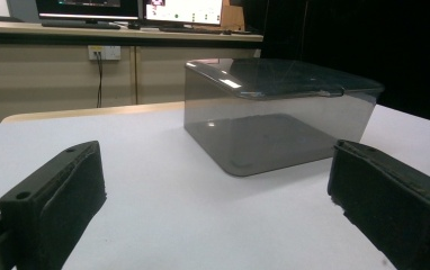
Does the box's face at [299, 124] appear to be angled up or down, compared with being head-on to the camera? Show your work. Normal (right, down, forward): [0.45, 0.43, -0.78]
Result: down
